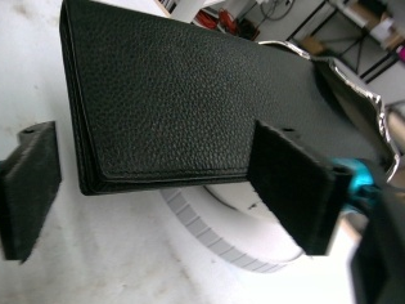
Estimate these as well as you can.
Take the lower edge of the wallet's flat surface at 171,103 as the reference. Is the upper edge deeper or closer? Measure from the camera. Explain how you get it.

Normal (right, down, forward): x=0.53, y=-0.51, z=-0.68
Result: deeper

